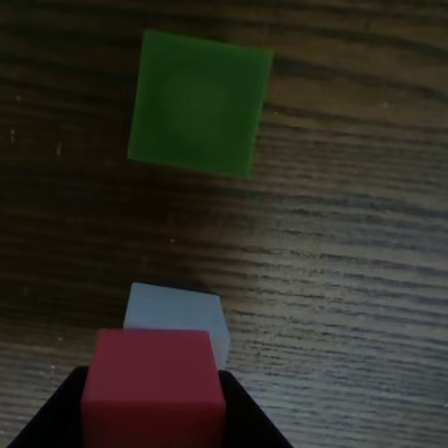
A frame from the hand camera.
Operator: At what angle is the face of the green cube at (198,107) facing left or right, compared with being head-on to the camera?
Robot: 5° right.
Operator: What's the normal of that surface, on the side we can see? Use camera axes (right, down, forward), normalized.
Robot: x=0.14, y=0.22, z=-0.97
